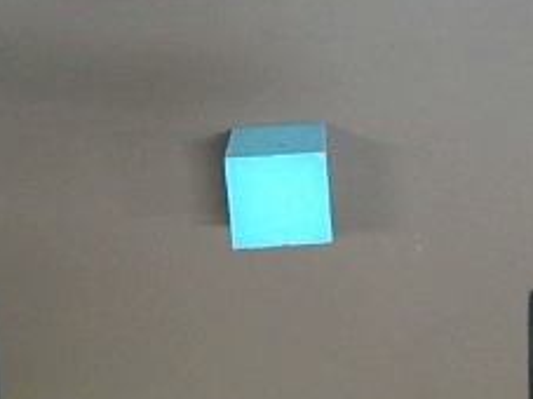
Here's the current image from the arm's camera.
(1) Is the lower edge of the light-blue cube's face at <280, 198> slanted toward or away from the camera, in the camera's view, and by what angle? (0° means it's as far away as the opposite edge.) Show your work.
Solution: Normal (right, down, forward): (-0.05, 0.36, -0.93)
Result: 21 degrees away from the camera
